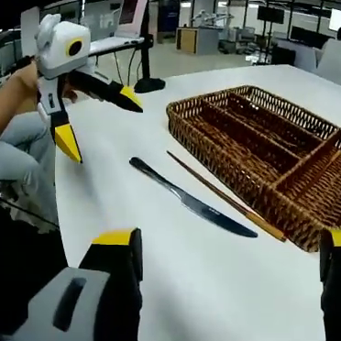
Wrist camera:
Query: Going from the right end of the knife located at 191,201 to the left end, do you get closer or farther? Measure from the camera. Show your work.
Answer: Ends: left 131,157; right 254,239
Axis, right to left (right, down, forward): x=-0.70, y=-0.45, z=0.55
Result: Farther.
